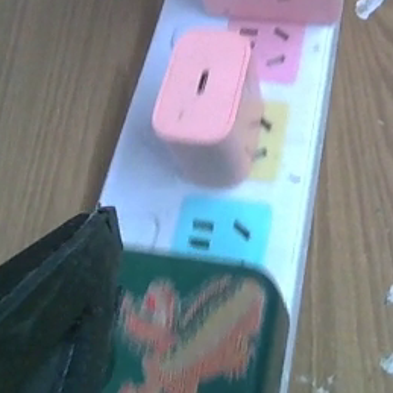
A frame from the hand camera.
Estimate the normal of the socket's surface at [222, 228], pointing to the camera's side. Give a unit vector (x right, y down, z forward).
[-0.25, -0.28, -0.93]
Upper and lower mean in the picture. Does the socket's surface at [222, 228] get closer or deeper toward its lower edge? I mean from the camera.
closer
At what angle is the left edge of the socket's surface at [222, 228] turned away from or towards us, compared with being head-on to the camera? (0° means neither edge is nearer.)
away from us by 13 deg
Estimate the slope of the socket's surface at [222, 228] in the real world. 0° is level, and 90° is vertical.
2 deg
